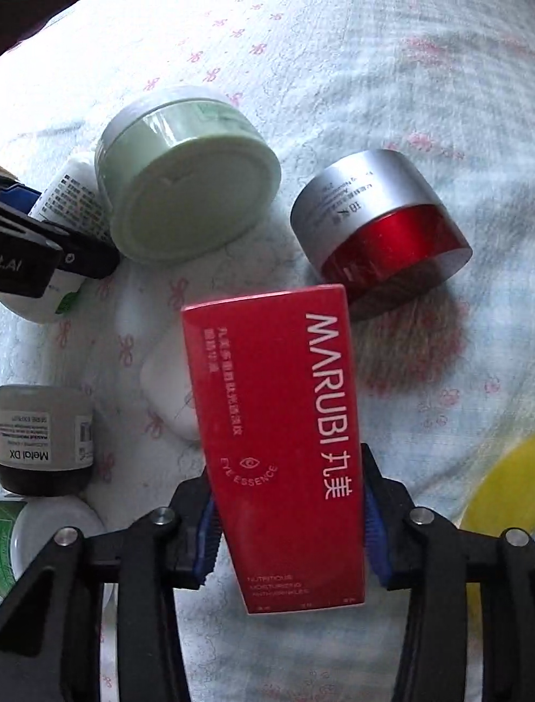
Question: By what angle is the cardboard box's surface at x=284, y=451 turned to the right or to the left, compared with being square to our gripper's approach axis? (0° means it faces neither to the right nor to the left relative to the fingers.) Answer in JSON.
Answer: {"direction": "right", "degrees": 1}

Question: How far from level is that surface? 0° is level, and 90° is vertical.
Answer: 16°

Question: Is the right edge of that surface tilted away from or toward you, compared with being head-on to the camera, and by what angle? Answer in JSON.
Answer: {"direction": "none", "degrees": 0}

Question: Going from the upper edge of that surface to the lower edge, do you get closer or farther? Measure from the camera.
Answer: farther

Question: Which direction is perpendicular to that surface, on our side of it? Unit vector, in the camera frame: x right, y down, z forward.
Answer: x=-0.05, y=0.07, z=-1.00

